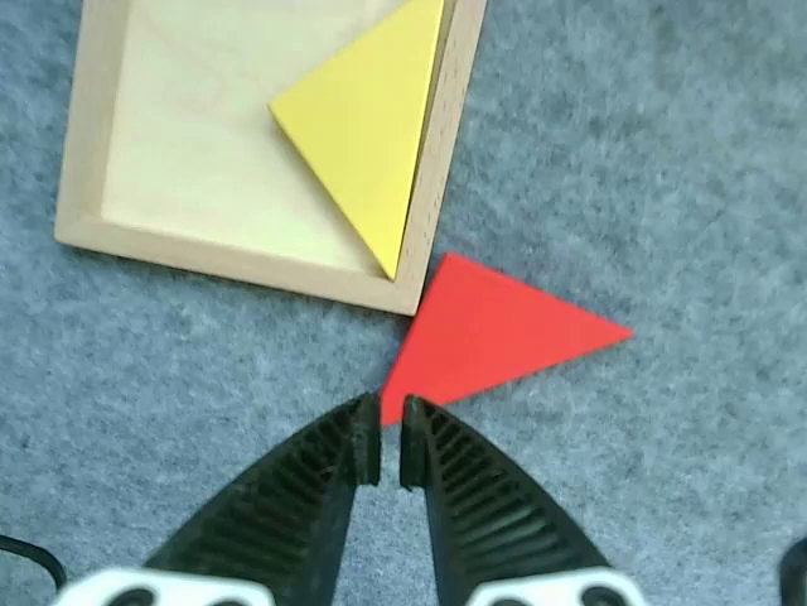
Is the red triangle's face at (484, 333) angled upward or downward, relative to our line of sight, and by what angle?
10° downward
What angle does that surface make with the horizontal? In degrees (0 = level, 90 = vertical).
2°
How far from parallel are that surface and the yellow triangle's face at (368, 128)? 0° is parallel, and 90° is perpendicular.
3°
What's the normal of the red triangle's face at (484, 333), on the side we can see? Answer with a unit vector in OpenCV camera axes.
[-0.05, 0.13, -0.99]
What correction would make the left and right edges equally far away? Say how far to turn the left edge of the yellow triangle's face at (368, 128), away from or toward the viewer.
Turn it 4° toward the viewer
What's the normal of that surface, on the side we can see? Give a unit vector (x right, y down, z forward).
[0.00, 0.15, -0.99]
